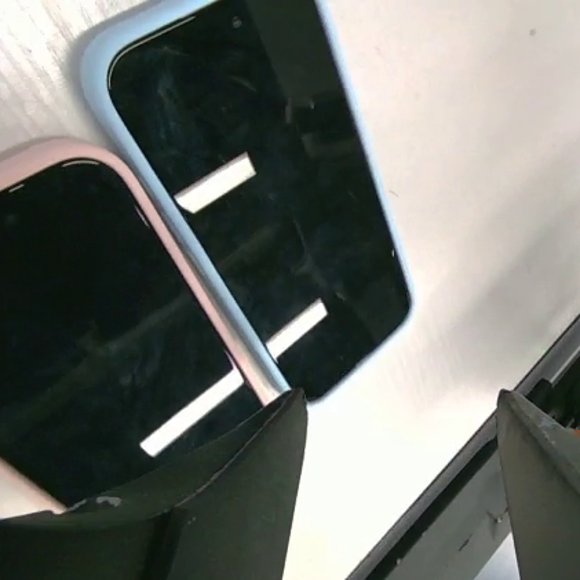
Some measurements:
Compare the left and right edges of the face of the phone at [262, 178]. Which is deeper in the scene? The right edge
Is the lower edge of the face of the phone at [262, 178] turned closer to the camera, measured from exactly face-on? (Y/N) N
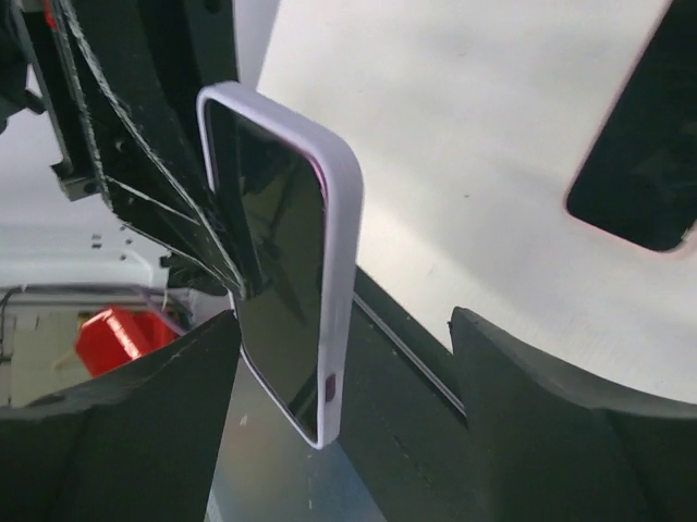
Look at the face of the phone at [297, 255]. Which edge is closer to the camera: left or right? The right edge
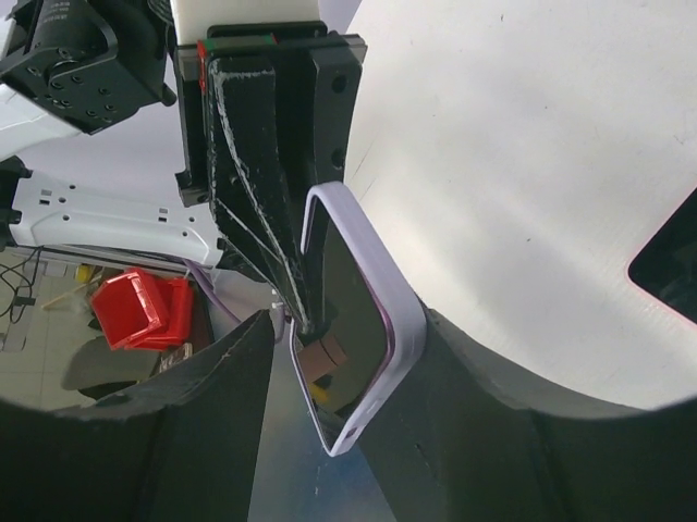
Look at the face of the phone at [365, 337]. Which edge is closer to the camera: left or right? The right edge
